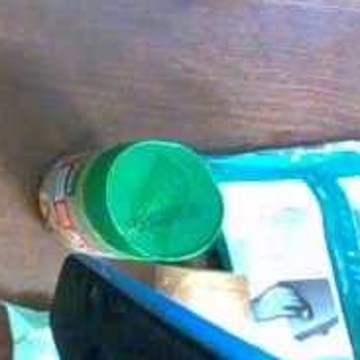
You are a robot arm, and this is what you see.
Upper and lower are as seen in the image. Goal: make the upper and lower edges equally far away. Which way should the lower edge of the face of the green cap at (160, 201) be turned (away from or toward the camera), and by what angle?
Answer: Turn it 4° away from the camera
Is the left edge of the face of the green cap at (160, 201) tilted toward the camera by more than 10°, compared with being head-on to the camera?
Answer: Yes
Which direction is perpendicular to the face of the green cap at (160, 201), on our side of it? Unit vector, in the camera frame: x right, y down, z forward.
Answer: (0.53, -0.09, -0.84)
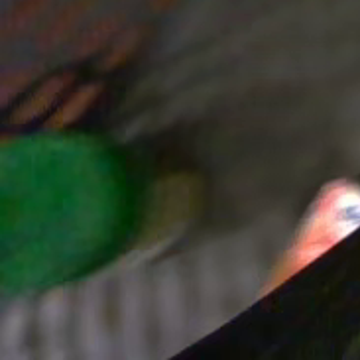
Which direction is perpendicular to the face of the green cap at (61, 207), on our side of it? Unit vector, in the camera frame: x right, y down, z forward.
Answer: (-0.35, -0.01, -0.94)
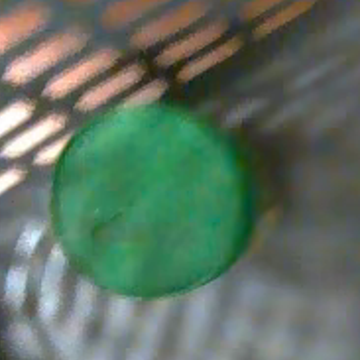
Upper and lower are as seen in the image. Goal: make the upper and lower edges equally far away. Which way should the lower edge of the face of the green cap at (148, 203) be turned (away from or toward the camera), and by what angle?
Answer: Turn it 3° toward the camera
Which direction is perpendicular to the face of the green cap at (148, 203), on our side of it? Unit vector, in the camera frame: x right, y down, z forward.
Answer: (-0.30, 0.01, -0.95)
